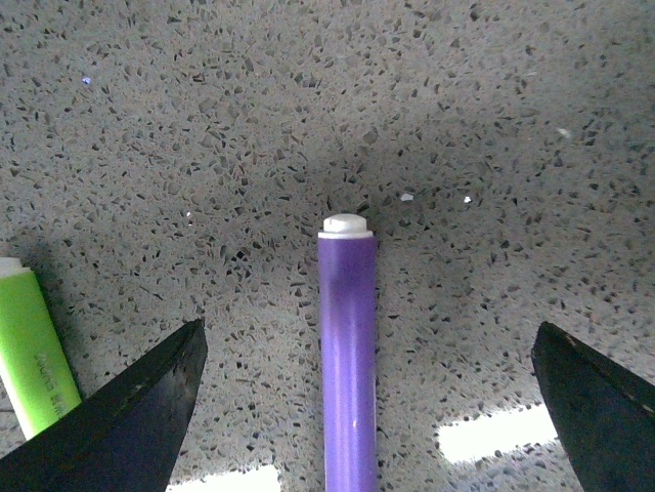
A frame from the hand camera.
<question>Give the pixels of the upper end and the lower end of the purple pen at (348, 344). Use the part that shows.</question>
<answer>(346, 214) and (349, 491)</answer>
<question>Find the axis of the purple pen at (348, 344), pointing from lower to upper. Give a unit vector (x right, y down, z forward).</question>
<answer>x=-0.02, y=-0.99, z=-0.17</answer>
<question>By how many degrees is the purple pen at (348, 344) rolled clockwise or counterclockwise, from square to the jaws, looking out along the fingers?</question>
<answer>Counterclockwise by 3 degrees</answer>
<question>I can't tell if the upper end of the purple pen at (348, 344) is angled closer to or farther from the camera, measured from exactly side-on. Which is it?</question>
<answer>Closer to the camera</answer>
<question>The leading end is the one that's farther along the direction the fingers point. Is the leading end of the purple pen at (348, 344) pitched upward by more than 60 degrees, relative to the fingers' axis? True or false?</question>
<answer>True</answer>
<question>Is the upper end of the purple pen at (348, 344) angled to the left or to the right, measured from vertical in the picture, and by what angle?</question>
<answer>To the left by 1 degree</answer>
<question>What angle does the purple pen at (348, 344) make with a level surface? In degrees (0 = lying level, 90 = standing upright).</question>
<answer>5 degrees</answer>
